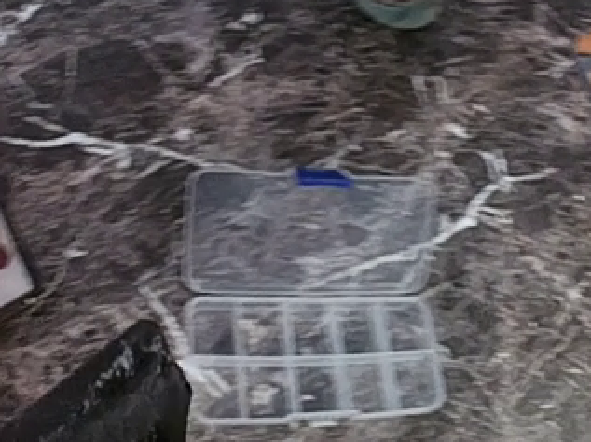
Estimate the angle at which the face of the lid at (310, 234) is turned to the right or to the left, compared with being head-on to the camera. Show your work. Normal (right, down, forward): x=0.19, y=-0.43, z=-0.89
Result: To the right by 13°.
